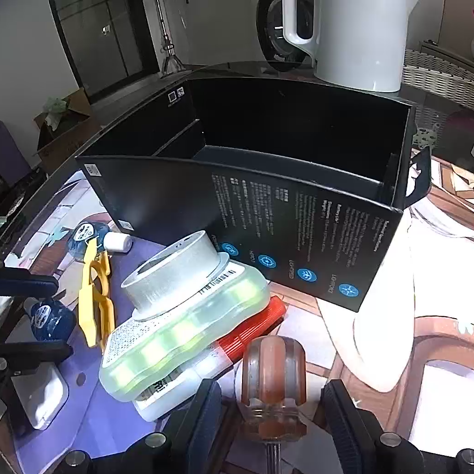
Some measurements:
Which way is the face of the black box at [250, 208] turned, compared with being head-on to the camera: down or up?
Down.

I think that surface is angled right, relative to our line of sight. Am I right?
No.

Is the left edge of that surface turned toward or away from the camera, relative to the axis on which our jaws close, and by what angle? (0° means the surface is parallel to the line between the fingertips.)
23° away from the camera.

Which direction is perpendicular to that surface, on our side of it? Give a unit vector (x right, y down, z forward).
x=-0.45, y=0.71, z=-0.54

